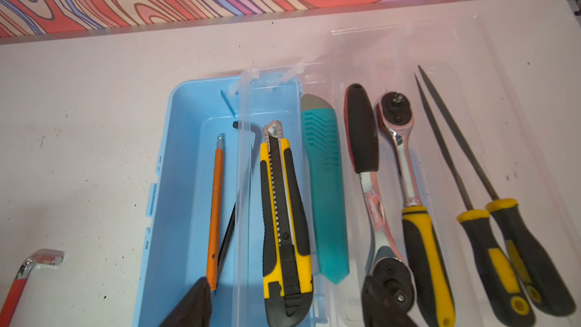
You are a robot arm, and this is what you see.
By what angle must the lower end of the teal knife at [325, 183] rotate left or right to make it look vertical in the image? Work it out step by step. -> Ends: lower [335, 283]; upper [316, 92]
Result: turn it 5 degrees left
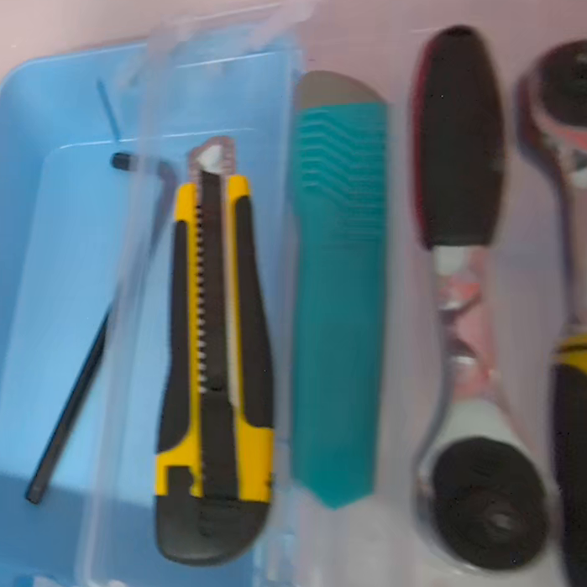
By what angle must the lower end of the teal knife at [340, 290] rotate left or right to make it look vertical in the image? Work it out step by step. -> Ends: lower [337, 508]; upper [342, 67]
Result: turn it 1 degree right
